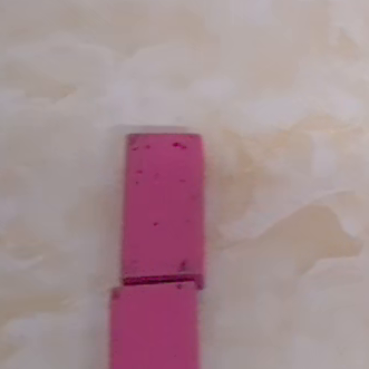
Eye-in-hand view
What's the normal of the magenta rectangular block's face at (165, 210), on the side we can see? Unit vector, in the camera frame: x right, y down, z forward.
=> [-0.10, -0.51, -0.86]
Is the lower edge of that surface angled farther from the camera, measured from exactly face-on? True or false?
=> False
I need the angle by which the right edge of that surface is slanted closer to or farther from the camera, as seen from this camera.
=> Closer to the camera by 8°
